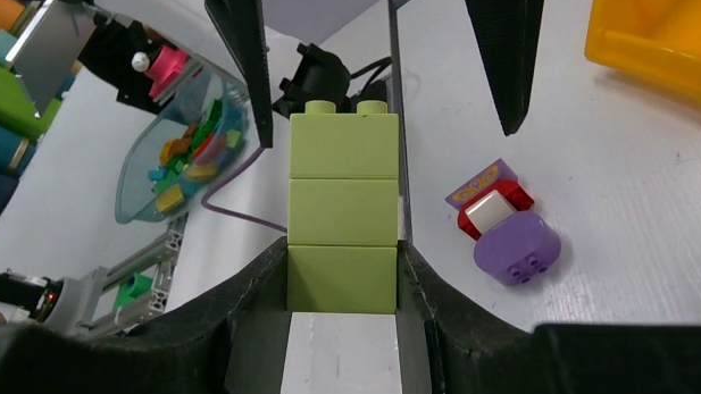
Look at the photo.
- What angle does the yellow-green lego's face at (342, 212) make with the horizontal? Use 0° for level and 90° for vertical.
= 48°
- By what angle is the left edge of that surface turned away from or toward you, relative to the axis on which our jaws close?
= away by 1°
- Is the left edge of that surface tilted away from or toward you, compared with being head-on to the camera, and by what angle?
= away by 4°
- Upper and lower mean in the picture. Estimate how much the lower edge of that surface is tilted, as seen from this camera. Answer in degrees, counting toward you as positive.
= 1
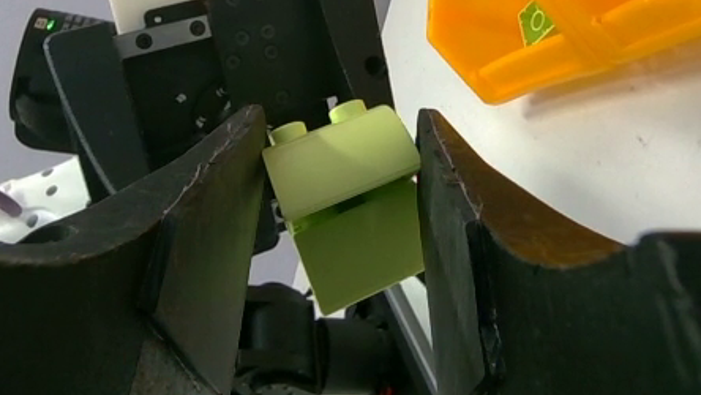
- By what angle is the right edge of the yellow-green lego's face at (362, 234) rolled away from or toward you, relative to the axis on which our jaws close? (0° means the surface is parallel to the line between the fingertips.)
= away by 3°
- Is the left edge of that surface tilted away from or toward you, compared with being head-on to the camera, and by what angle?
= toward by 3°
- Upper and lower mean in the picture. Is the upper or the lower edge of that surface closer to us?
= upper
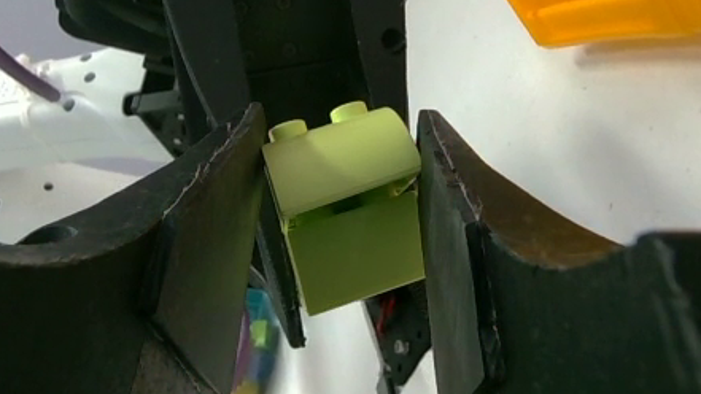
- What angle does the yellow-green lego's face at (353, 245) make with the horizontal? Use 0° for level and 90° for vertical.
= 86°
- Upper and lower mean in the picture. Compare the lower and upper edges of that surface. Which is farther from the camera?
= lower
